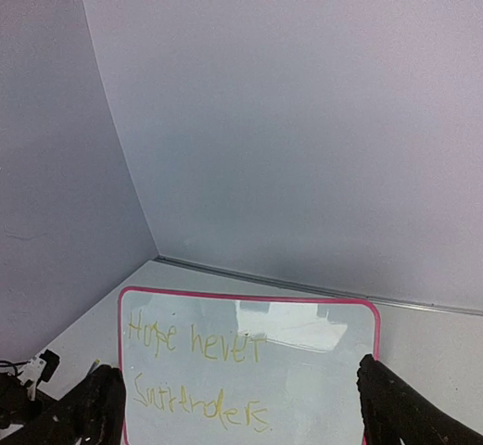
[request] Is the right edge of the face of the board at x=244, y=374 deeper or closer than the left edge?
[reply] closer
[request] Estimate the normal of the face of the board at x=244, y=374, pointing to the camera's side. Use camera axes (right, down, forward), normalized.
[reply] (-0.35, -0.12, -0.93)
